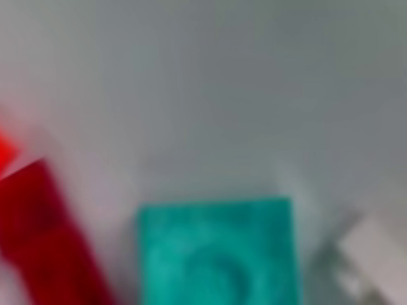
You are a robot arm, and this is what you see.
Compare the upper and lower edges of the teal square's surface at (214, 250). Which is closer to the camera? The upper edge.
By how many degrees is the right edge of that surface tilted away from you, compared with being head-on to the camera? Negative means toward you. -3
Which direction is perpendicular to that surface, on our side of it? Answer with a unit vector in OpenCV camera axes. [-0.06, 0.08, -1.00]
